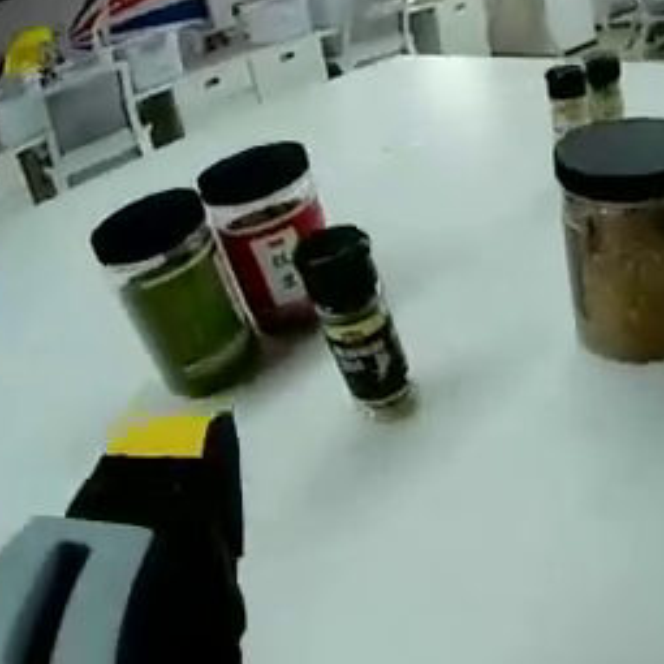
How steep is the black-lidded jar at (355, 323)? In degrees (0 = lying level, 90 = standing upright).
88 deg

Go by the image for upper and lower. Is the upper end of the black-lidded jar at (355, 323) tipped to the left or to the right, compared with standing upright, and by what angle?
0 deg

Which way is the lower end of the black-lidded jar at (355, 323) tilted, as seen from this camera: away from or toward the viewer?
away

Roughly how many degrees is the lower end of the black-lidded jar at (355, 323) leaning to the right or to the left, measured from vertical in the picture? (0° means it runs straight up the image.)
right by 20 deg

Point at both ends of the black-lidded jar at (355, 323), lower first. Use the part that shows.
(392, 415) and (323, 229)

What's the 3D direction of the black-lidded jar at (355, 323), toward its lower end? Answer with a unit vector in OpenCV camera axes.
x=0.30, y=0.79, z=0.54

